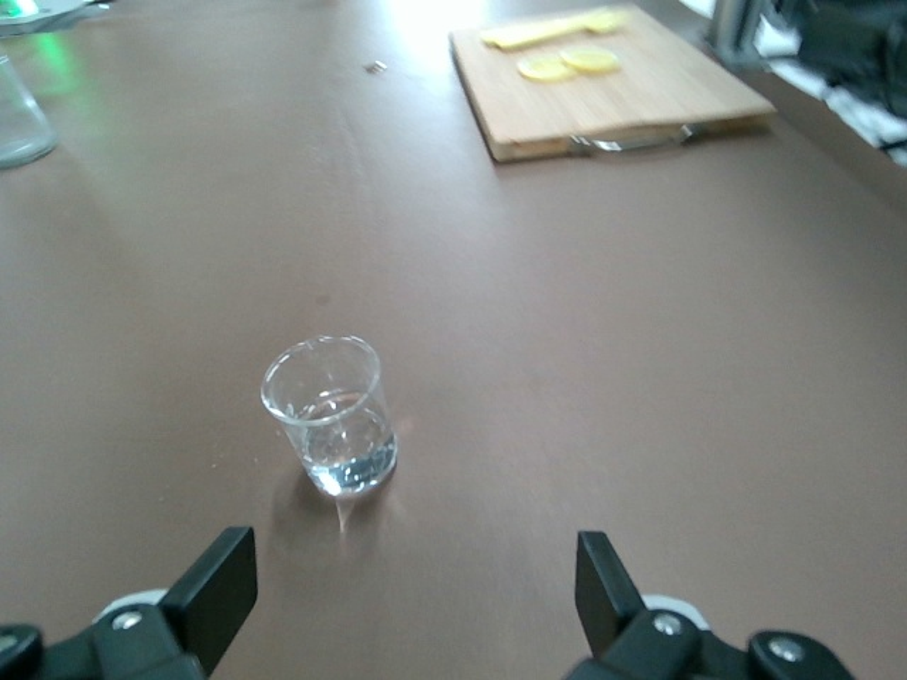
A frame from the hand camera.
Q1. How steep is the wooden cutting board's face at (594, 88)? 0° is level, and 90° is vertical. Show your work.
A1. Normal (right, down, forward): x=-0.08, y=-0.70, z=-0.71
Up: x=-0.08, y=-0.71, z=-0.70
Result: 1 degree

